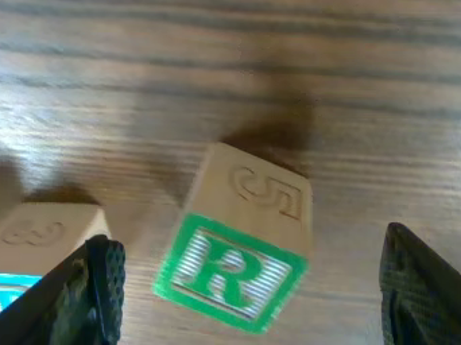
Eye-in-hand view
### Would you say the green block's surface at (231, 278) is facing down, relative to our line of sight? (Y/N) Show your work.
Normal (right, down, forward): (-0.15, 0.53, -0.84)
Result: Y

